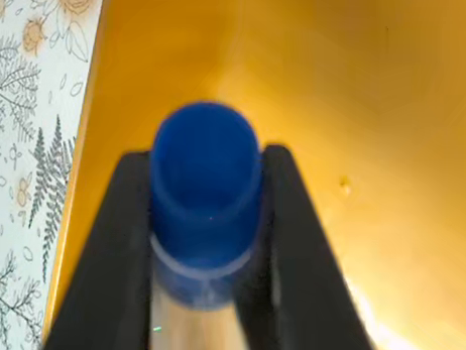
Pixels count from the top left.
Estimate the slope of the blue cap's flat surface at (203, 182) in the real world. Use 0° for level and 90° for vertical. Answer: 47°
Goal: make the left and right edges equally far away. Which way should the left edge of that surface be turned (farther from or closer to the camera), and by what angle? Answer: turn it 4° closer to the camera
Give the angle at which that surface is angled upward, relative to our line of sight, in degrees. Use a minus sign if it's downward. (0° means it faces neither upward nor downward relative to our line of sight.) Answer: 17
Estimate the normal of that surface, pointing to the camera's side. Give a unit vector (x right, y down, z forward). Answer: [-0.04, -0.29, -0.96]
